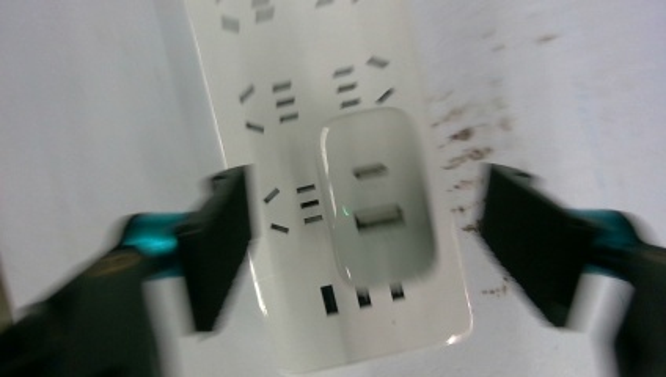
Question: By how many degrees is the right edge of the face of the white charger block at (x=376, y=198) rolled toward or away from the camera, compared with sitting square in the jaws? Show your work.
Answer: Normal (right, down, forward): (-0.02, -0.03, -1.00)
Line between the fingertips: (1.00, 0.01, 0.01)
Result: Toward by 1°.

